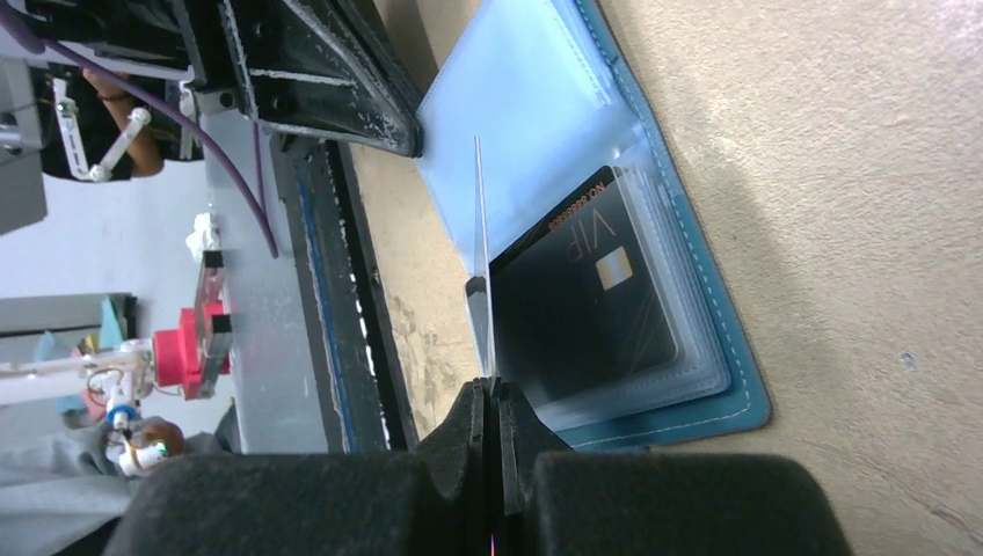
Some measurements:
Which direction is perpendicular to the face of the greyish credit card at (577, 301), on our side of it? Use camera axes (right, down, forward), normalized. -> [-0.81, 0.06, -0.58]
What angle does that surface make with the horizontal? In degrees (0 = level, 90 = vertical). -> 2 degrees.
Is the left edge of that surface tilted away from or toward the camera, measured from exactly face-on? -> Away from the camera.
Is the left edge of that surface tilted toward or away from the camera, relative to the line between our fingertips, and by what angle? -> Away from the camera by 54 degrees.
